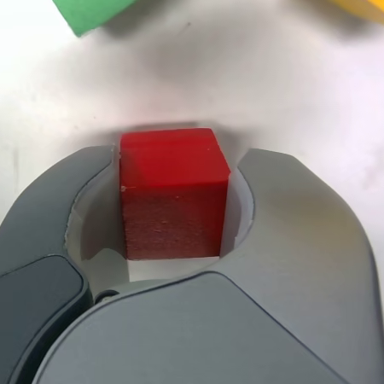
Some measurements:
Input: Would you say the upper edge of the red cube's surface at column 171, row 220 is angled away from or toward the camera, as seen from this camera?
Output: toward
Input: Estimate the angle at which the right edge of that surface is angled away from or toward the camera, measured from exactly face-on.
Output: 7 degrees away
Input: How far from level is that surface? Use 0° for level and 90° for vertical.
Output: 7 degrees
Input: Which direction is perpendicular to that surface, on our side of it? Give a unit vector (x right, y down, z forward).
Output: x=0.15, y=0.53, z=-0.83
